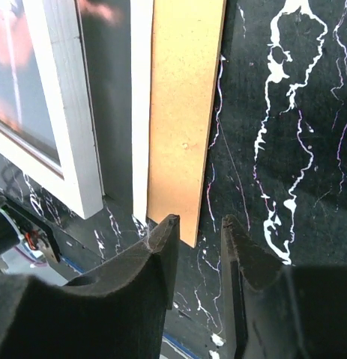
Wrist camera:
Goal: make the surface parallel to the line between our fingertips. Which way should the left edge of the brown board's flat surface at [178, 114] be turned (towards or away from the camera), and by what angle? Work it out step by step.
Normal (right, down, forward): (-0.64, 0.46, -0.61)
Line between the fingertips: (0.99, -0.01, -0.12)
Result: Turn it 35 deg towards the camera
